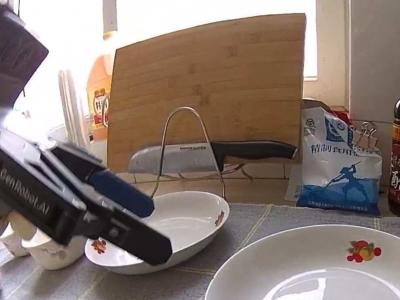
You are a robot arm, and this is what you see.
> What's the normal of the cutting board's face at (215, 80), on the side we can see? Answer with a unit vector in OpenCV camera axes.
(-0.45, -0.07, -0.89)
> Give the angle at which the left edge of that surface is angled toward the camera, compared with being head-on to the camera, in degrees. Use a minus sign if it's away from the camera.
-25
